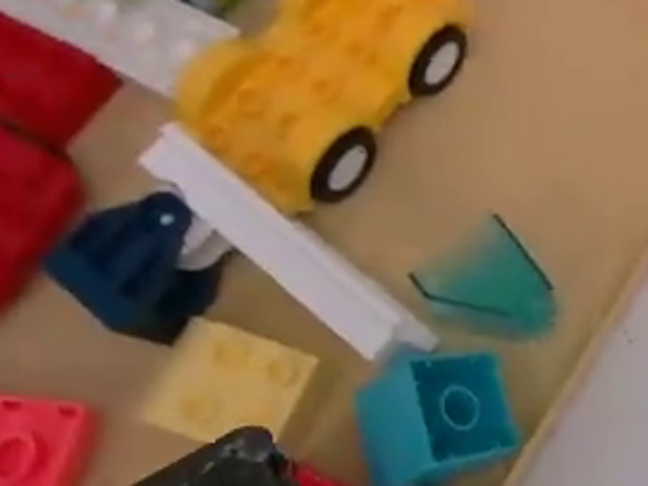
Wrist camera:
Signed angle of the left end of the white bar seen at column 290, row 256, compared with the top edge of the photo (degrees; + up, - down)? 39
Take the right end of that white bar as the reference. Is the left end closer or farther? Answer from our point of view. farther
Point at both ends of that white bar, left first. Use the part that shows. column 148, row 141 and column 420, row 362
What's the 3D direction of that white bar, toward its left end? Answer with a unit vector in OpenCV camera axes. [-0.69, -0.60, 0.40]
